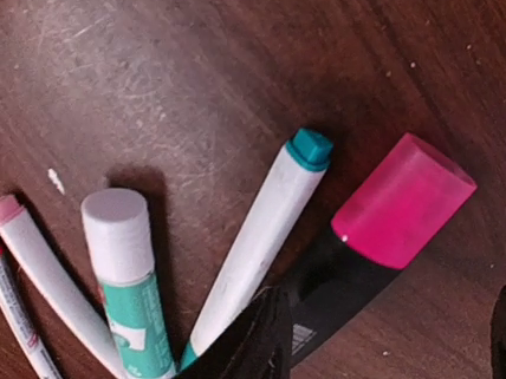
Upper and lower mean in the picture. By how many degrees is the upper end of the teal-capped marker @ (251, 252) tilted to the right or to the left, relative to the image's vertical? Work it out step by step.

Ends: upper (320, 133); lower (185, 372)
Result: 29 deg to the right

